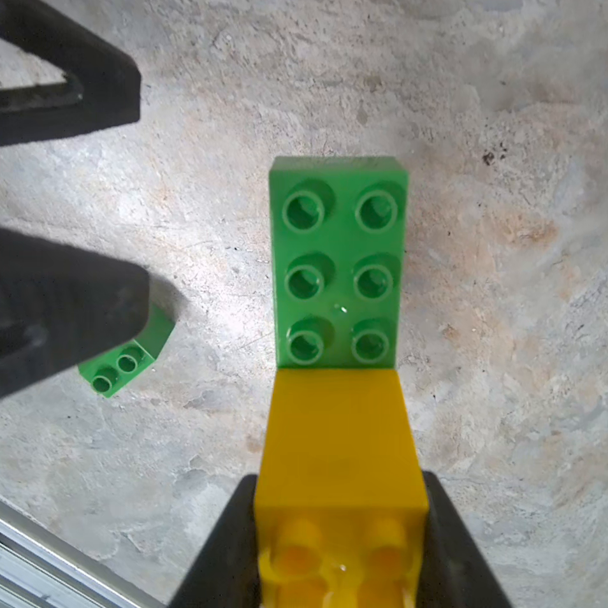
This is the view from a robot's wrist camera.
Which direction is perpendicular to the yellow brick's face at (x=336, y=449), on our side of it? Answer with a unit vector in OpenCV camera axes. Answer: [-0.01, -0.88, -0.48]
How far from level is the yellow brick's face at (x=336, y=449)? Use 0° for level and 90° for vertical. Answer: 90 degrees
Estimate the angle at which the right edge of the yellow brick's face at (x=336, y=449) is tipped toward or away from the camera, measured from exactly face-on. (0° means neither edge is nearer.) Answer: Away by 2 degrees
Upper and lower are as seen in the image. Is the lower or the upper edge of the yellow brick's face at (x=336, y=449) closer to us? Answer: Lower
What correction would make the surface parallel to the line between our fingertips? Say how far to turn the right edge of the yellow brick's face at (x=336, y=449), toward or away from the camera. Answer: Turn it toward the camera by 1 degree
